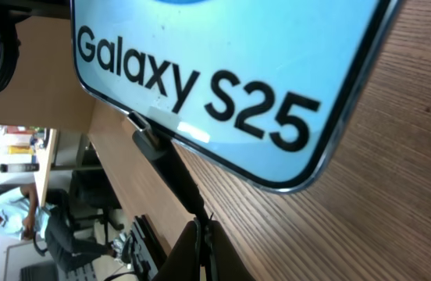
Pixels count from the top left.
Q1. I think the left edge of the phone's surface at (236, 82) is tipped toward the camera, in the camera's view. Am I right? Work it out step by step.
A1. Normal (right, down, forward): x=-0.58, y=0.23, z=-0.78
Result: Nope

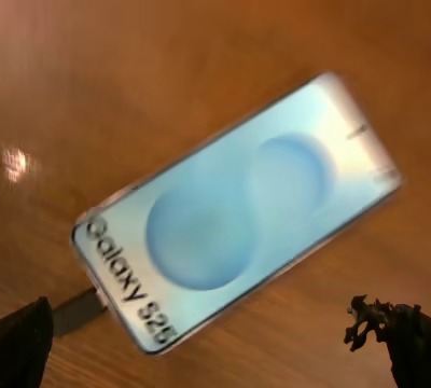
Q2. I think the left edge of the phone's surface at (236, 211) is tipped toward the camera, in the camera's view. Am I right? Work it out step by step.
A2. Normal (right, down, forward): x=0.10, y=-0.07, z=-0.99
Result: Yep

